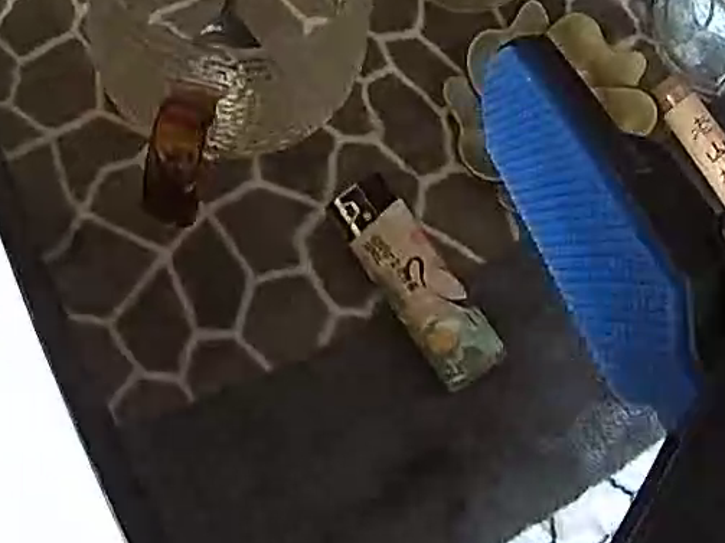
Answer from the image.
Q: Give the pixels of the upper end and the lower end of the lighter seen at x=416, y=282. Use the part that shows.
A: x=352, y=185 and x=480, y=377
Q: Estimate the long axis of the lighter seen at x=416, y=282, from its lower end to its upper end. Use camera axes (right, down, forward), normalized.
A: [-0.53, -0.84, 0.09]
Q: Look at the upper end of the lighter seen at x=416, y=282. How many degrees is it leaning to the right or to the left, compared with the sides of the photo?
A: 34 deg to the left
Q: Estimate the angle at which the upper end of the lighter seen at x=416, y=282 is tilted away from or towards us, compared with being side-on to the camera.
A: 2 deg away from us
